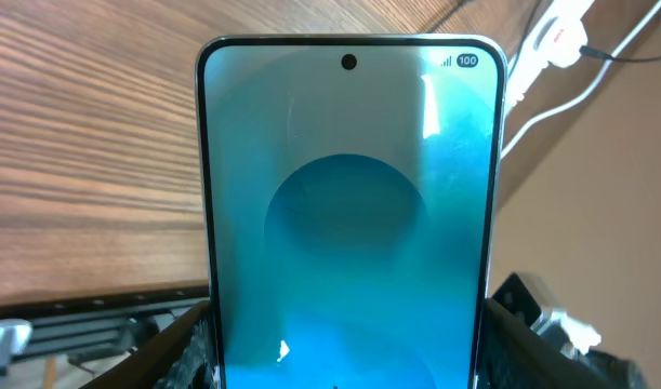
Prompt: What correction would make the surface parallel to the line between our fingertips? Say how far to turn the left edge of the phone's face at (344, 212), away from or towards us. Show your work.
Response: Normal (right, down, forward): (-0.06, 0.22, -0.97)
Line between the fingertips: (1.00, 0.01, -0.05)
Result: Turn it towards us by 1 degree

